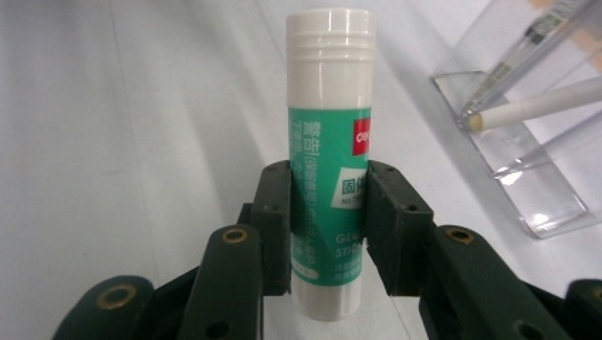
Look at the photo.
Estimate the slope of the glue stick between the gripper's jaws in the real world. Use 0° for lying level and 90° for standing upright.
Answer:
41 degrees.
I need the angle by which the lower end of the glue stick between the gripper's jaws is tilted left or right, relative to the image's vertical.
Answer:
Left by 1 degree.
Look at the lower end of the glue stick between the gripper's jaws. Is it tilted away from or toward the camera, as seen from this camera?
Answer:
Away.
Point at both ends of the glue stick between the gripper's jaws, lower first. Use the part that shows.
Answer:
column 324, row 320 and column 330, row 9
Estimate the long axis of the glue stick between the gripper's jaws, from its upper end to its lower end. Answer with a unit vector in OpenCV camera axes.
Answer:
x=0.00, y=0.97, z=0.24
